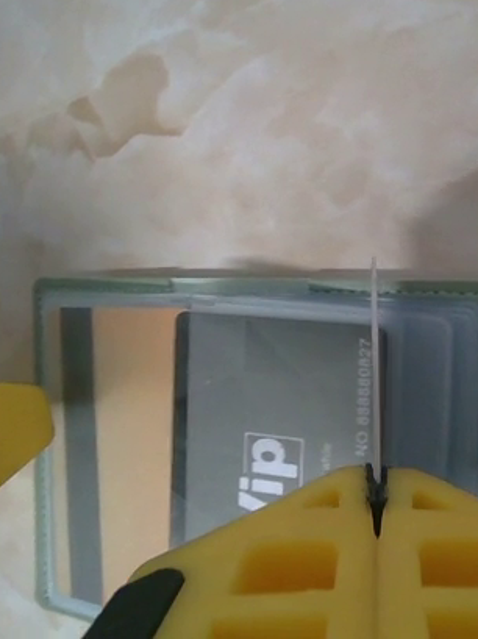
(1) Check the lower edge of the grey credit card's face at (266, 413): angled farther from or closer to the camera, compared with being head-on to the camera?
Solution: Farther from the camera.
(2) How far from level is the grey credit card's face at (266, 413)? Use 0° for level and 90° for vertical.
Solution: 1 degree.
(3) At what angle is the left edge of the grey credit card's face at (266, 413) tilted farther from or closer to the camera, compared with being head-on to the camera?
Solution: Farther from the camera by 33 degrees.
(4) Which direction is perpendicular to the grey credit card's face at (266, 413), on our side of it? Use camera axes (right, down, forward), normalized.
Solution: [-0.58, 0.08, -0.81]
